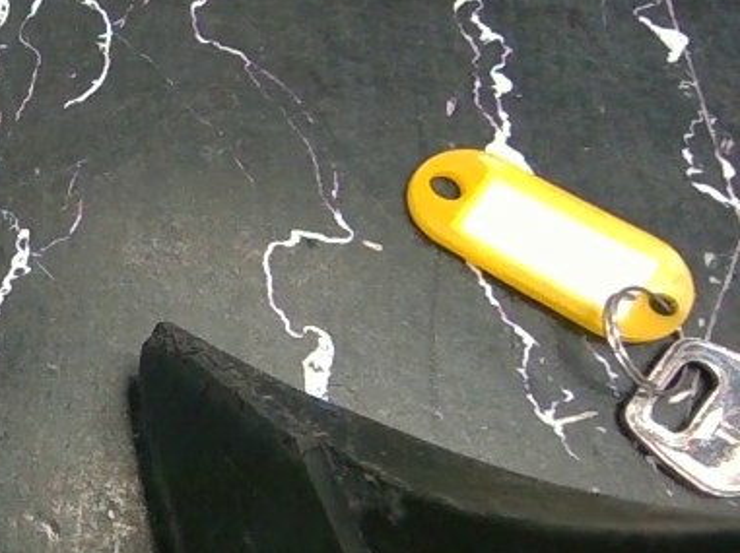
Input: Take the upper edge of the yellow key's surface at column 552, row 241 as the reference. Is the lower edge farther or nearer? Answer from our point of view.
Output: Nearer
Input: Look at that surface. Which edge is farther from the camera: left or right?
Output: Right
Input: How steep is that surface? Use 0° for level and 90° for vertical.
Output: 6°
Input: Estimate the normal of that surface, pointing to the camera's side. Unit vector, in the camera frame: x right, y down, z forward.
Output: x=0.25, y=-0.31, z=-0.92
